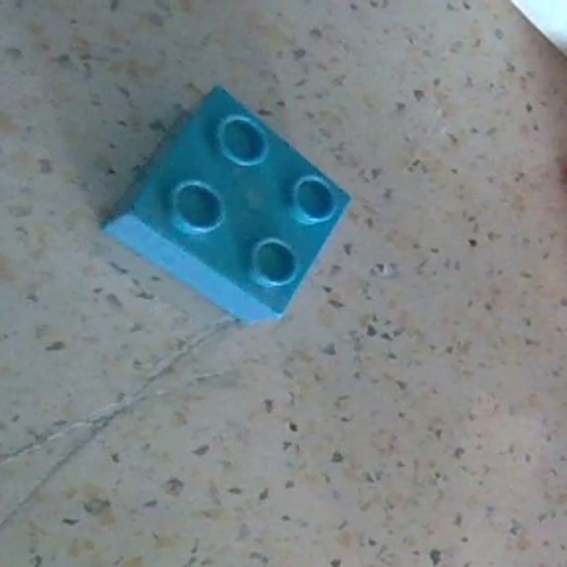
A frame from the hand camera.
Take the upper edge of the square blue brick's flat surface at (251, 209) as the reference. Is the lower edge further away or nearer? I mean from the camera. nearer
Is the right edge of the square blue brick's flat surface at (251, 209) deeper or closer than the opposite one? deeper
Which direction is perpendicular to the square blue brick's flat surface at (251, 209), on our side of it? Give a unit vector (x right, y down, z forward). (0.36, -0.12, -0.93)
